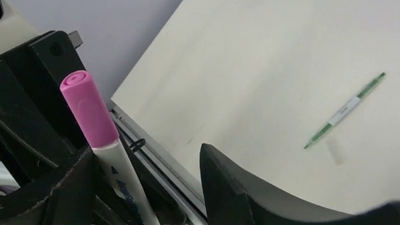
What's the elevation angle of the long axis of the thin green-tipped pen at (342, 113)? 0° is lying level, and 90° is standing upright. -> 0°
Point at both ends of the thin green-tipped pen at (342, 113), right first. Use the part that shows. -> (385, 73) and (304, 149)
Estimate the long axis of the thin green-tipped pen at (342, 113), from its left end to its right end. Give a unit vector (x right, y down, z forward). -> [0.69, -0.72, -0.08]
